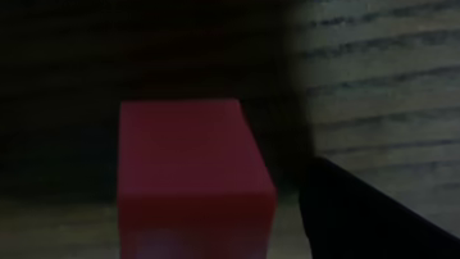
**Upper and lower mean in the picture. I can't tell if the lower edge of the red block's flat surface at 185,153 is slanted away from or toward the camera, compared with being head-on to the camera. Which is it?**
toward

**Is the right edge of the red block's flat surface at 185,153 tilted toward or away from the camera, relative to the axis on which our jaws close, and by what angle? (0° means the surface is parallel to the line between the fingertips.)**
1° toward

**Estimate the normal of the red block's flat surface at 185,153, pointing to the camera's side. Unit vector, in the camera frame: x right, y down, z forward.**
(0.07, -0.83, -0.55)

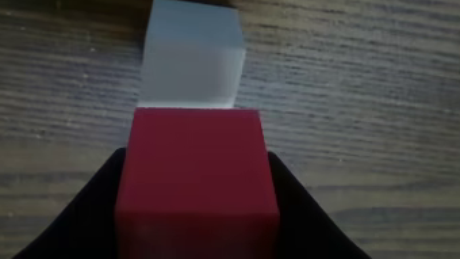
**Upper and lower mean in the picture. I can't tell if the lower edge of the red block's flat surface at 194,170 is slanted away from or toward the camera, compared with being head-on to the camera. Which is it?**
toward

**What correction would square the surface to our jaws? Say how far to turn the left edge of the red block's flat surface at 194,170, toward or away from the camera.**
turn it 3° away from the camera

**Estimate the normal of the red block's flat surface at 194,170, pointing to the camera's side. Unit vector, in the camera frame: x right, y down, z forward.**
(0.09, -0.72, -0.69)

